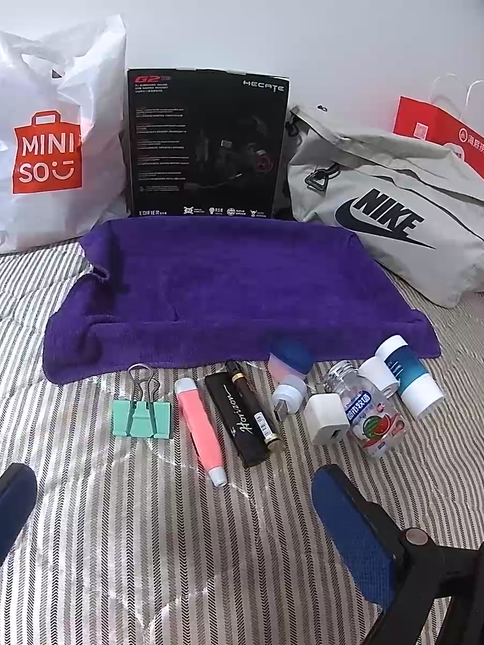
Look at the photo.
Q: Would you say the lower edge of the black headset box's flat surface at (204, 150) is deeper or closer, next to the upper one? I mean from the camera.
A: Deeper
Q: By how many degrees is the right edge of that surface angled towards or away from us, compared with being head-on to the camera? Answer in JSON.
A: {"direction": "away", "degrees": 7}
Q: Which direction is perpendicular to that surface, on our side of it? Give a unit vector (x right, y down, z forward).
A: (0.18, 0.67, -0.72)
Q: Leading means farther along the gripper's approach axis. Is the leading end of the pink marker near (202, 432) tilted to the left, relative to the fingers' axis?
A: Yes
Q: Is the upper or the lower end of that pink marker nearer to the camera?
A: Lower
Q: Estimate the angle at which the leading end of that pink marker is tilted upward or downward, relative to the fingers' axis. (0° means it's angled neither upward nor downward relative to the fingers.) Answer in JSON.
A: {"direction": "up", "degrees": 37}
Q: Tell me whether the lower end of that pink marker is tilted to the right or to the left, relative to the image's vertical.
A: Right
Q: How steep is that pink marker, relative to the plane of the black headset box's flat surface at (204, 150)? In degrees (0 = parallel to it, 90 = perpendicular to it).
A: 76°
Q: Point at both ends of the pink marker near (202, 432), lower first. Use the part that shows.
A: (222, 487) and (181, 378)
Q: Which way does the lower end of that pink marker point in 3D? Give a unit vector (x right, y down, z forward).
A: (0.40, 0.67, -0.62)
